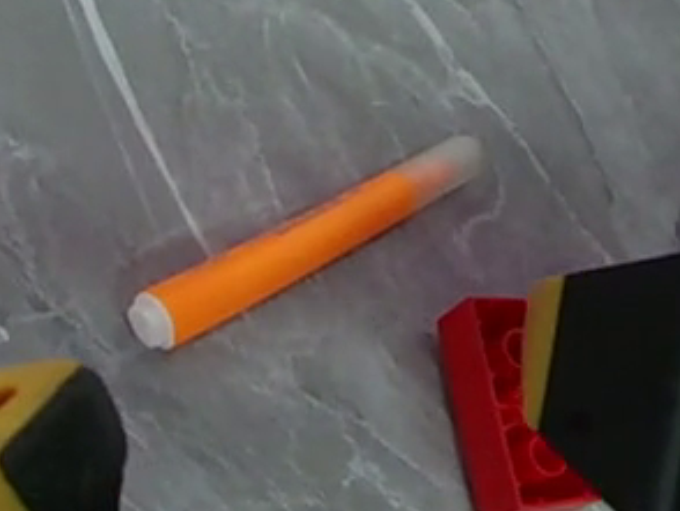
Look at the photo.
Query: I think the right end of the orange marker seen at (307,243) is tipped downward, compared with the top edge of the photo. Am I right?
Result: No
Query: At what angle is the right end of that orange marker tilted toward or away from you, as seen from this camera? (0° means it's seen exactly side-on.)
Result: Away from me by 38°
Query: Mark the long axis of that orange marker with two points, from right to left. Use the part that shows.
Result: (481,147) and (134,334)
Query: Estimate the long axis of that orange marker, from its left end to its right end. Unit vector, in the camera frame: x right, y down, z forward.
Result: (0.69, -0.41, 0.60)
